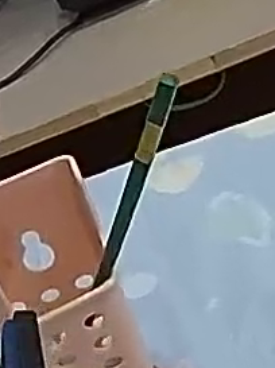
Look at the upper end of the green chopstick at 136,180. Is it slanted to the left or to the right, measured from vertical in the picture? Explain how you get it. Ends: upper 171,74; lower 99,286
Result: Right
